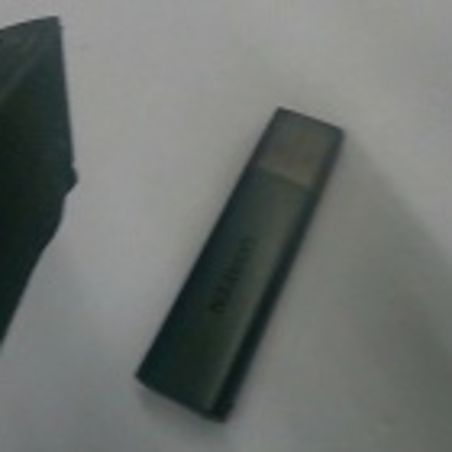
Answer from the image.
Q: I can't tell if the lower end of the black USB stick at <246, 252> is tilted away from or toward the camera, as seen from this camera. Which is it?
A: toward
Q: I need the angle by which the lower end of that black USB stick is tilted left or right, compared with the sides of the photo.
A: 25° left
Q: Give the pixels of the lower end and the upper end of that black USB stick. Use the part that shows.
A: <177, 402> and <310, 115>
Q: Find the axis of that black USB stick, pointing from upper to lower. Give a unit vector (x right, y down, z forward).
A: x=-0.42, y=0.85, z=-0.30
